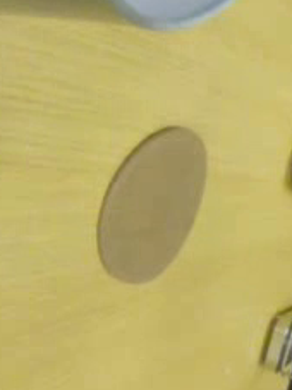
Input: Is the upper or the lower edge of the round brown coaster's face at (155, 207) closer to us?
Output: The upper edge
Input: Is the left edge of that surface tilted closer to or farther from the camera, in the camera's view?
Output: Closer to the camera
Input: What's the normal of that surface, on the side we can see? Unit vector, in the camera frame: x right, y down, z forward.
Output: [0.78, 0.32, -0.54]
